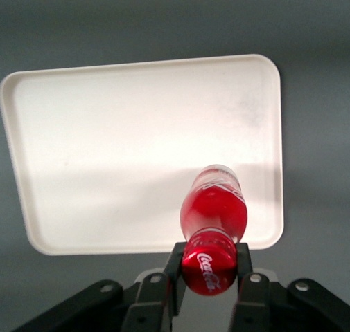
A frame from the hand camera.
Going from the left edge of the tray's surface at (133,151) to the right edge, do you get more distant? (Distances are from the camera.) No.
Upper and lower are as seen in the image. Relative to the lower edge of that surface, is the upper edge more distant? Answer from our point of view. No.
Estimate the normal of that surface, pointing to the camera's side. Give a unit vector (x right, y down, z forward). x=-0.21, y=0.18, z=-0.96
